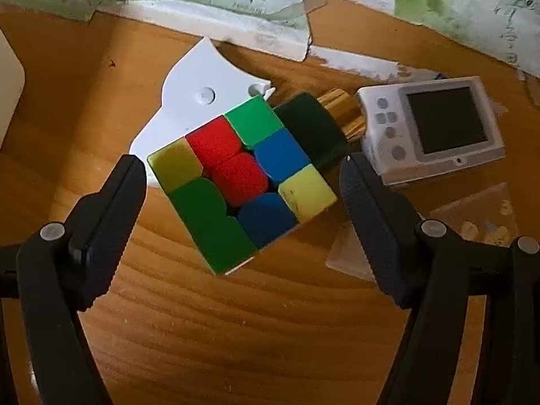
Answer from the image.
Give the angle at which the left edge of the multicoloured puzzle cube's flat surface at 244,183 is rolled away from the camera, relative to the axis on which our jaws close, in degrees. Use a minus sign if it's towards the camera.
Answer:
-2
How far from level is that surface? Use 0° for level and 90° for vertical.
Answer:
1 degree
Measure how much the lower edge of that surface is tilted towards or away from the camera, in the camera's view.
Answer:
towards by 13 degrees
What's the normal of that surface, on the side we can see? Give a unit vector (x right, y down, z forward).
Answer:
x=0.10, y=-0.18, z=-0.98
